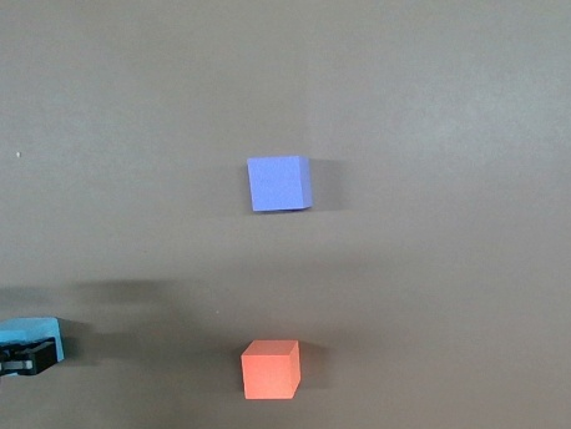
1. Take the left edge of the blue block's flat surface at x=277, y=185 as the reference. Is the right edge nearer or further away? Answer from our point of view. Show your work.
Normal (right, down, forward): x=-0.22, y=0.06, z=-0.97
Result: Nearer
